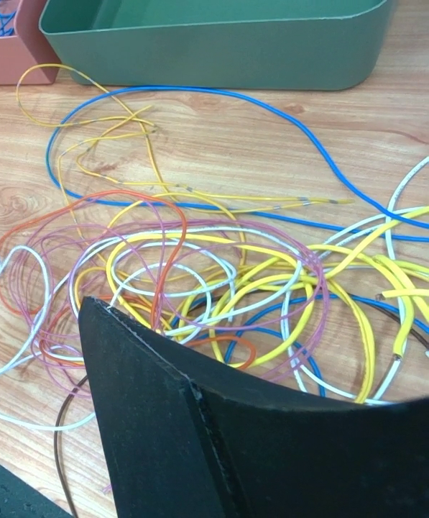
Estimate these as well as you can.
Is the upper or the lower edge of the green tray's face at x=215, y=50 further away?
the lower edge
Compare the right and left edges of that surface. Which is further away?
the left edge
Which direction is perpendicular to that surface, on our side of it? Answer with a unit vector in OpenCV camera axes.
(-0.30, 0.92, -0.24)
